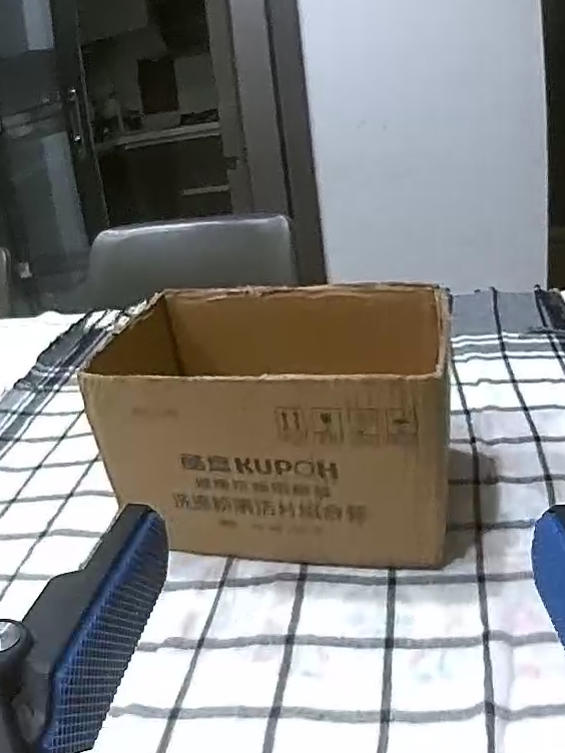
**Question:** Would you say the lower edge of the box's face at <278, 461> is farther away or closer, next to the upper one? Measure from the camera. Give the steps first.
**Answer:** Normal (right, down, forward): x=-0.26, y=0.50, z=-0.83
Result: farther away

